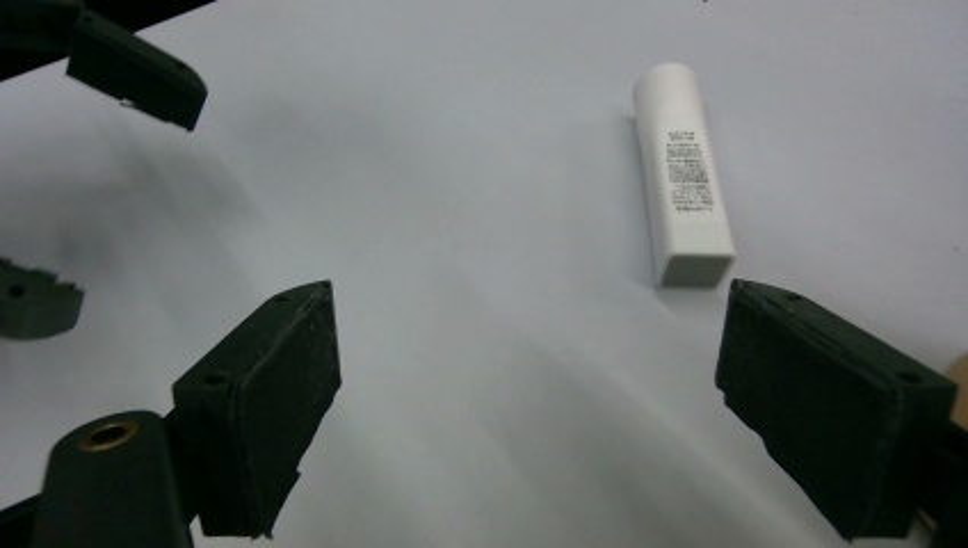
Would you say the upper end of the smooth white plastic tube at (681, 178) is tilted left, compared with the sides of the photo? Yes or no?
Yes.

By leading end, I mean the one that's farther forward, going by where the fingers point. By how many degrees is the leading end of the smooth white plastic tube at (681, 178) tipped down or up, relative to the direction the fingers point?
Up by 40 degrees.

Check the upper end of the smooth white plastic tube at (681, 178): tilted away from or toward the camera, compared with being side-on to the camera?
Away.

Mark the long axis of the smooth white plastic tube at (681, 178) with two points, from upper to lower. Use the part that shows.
(663, 64) and (697, 288)

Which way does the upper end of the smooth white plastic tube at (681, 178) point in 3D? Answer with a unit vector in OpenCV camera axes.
x=0.11, y=-0.84, z=0.53

